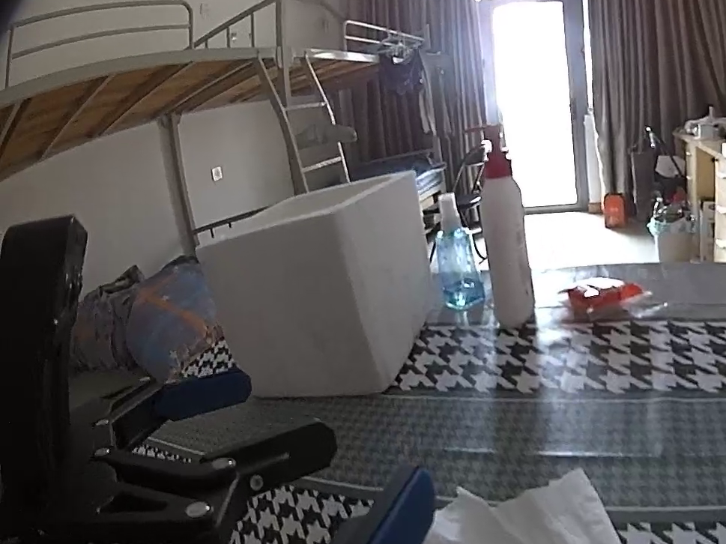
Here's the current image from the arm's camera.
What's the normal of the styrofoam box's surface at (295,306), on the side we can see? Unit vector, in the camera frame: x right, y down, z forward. [-0.40, 0.37, -0.84]
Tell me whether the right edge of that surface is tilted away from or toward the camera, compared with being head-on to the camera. toward
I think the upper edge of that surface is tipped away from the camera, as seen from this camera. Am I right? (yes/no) no
